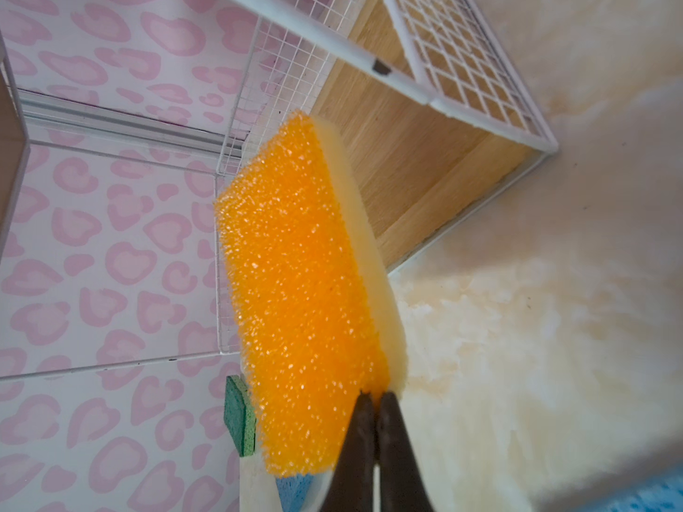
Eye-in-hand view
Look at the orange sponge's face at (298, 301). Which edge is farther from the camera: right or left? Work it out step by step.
Normal (right, down, forward): [-0.59, -0.02, -0.81]
Result: Left
